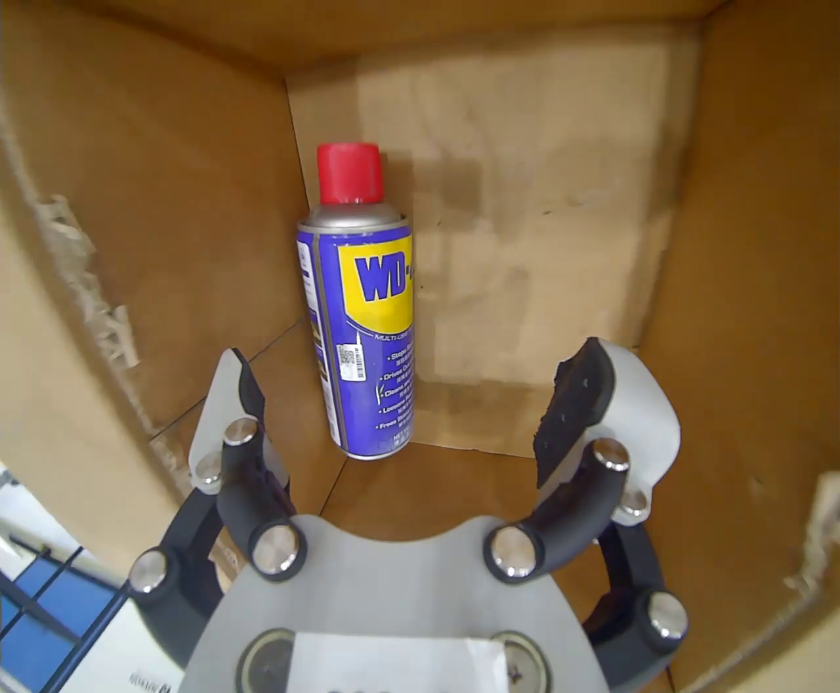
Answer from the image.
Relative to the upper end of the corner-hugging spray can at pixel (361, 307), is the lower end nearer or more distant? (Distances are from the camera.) more distant
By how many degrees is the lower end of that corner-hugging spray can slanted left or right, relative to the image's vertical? right by 4°
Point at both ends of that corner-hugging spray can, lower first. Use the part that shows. (372, 460) and (351, 143)
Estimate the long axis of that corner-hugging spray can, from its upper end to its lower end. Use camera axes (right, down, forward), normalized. x=-0.01, y=0.90, z=0.44
